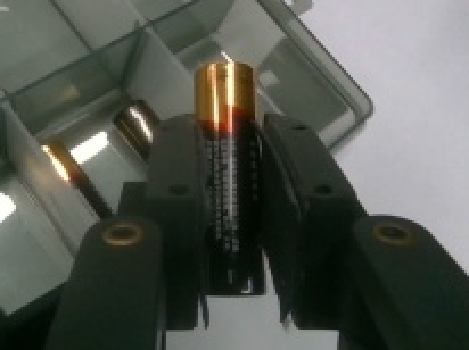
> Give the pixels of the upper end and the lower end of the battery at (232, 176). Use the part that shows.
(224, 63) and (240, 294)
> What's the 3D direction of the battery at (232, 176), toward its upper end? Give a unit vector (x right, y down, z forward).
x=-0.07, y=-1.00, z=0.01
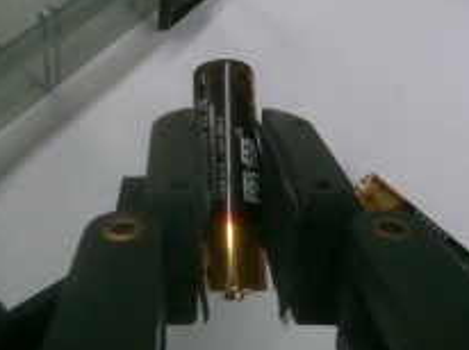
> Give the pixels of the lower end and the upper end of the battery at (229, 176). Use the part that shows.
(238, 298) and (221, 59)
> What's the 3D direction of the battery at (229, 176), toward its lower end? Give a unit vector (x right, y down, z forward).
x=0.06, y=0.97, z=-0.23
